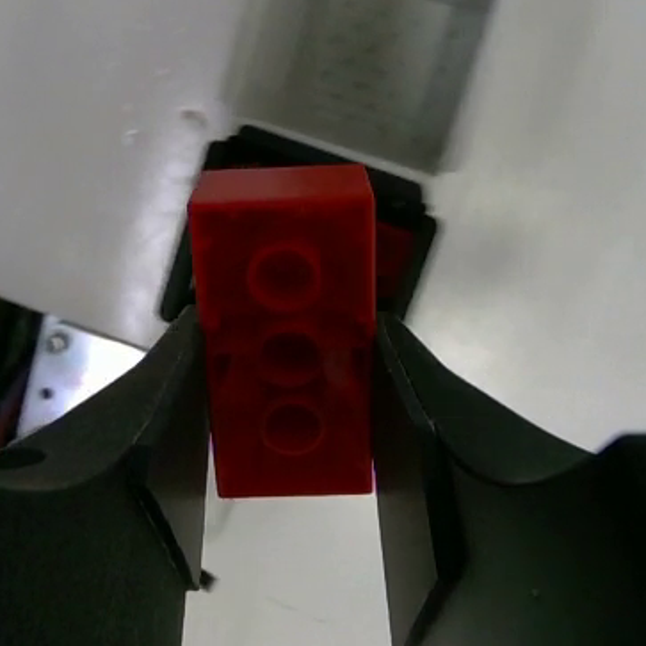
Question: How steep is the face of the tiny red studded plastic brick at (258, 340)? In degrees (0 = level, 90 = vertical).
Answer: 15°

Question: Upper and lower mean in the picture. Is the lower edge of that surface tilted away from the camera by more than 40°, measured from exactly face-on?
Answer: No

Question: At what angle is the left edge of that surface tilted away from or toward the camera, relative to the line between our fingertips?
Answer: 0°

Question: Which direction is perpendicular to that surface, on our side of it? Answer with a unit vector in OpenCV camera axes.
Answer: x=0.03, y=0.45, z=-0.89

